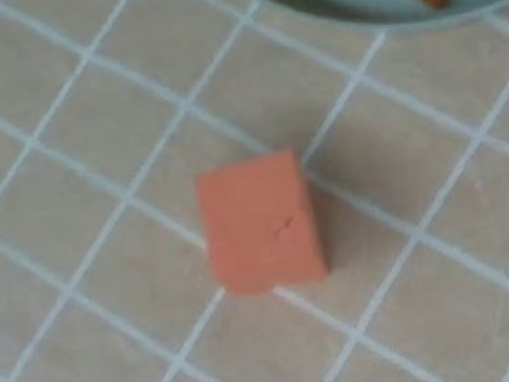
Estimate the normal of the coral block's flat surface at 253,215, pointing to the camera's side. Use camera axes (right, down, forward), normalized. [-0.19, -0.27, -0.94]
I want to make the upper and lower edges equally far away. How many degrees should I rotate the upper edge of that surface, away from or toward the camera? turn it 15° toward the camera
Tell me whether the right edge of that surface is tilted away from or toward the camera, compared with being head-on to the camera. toward
